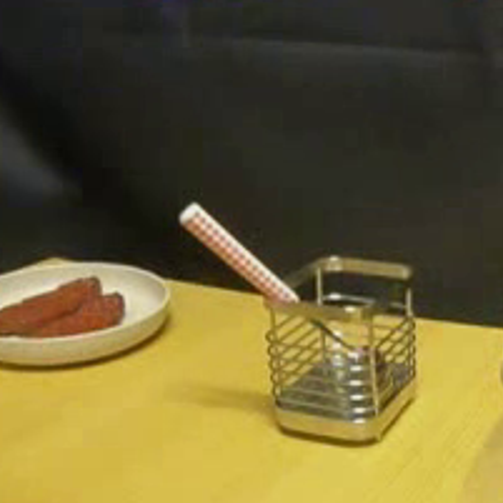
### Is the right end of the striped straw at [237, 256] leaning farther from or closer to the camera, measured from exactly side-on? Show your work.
Ends: right [292, 303]; left [183, 209]
Axis, left to right (right, down, forward): [0.69, 0.67, 0.28]
Result: farther

